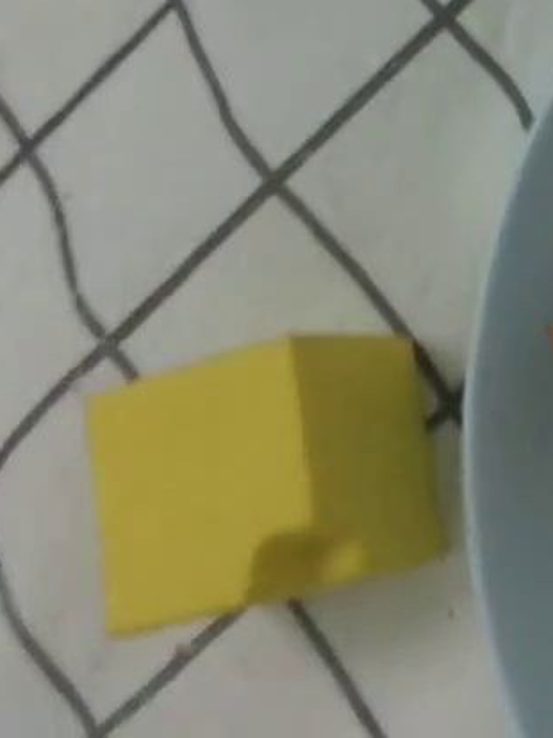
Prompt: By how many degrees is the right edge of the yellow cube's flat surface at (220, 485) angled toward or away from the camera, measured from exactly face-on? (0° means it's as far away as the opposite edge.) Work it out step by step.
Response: Normal (right, down, forward): (-0.55, -0.07, -0.83)
Result: 35° toward

